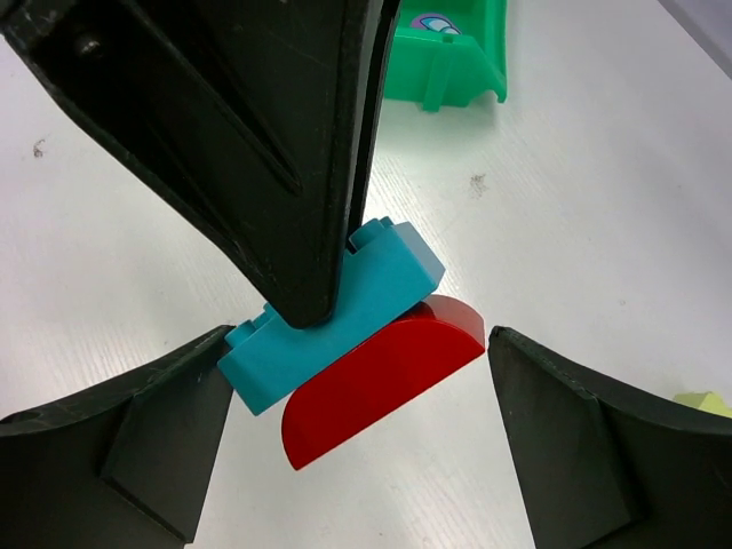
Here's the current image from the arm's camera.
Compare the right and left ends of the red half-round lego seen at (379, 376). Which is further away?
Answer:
Left
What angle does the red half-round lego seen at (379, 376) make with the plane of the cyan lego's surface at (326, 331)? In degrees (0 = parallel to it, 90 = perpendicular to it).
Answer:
2 deg
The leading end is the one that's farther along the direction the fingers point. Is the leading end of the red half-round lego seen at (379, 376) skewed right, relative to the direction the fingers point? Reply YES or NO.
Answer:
YES
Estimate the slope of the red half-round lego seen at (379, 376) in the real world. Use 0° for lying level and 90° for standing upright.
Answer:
25 deg
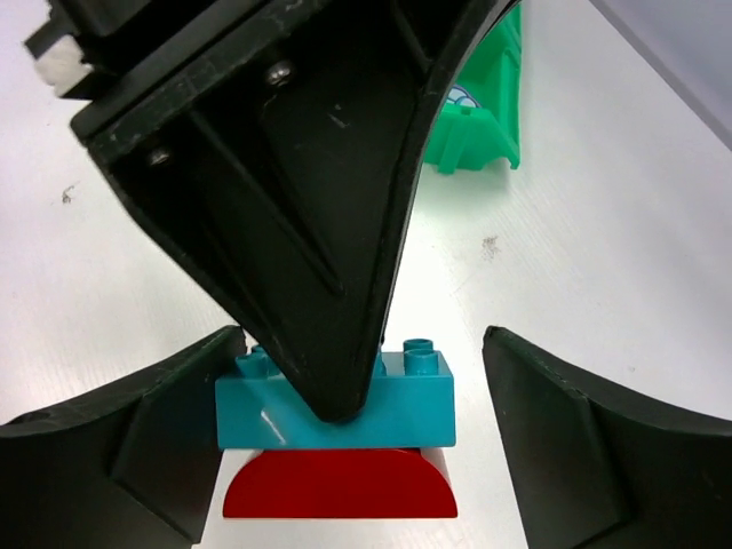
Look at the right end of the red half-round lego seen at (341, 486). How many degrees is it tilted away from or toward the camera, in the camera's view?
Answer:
Toward by 6 deg
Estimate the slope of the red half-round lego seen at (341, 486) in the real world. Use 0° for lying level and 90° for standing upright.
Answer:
5 deg
